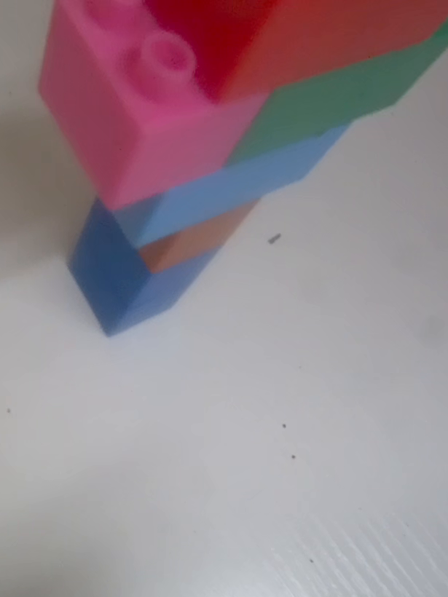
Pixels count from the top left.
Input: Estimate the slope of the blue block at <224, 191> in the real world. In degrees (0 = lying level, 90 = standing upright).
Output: 7 deg
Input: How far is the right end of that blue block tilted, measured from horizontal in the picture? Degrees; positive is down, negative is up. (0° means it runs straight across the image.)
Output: -23
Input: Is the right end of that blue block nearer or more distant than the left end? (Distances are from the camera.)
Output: More distant
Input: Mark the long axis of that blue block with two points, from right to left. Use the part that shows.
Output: <349, 138> and <120, 234>
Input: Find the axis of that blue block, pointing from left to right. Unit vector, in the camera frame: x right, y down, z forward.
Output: [0.76, -0.32, 0.56]
